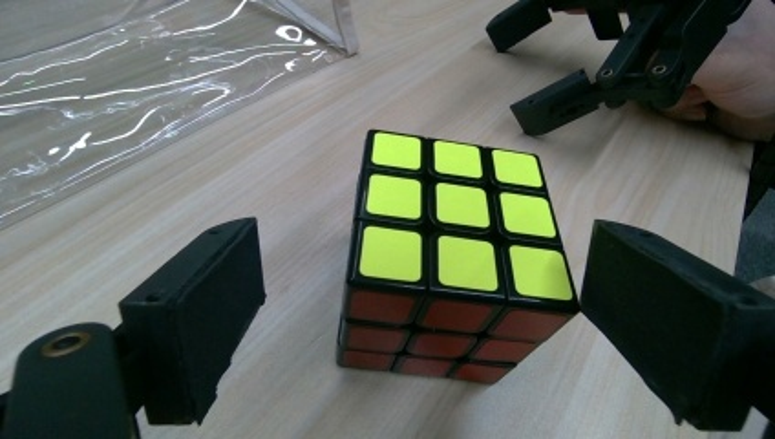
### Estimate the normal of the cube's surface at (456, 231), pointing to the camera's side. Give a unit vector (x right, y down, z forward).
(0.15, -0.59, -0.79)

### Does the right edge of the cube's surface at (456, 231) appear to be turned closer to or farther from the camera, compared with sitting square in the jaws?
farther from the camera

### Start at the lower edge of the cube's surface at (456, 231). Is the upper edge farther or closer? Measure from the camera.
farther

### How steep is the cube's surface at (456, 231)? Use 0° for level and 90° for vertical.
2 degrees

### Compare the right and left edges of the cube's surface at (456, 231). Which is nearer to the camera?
the left edge

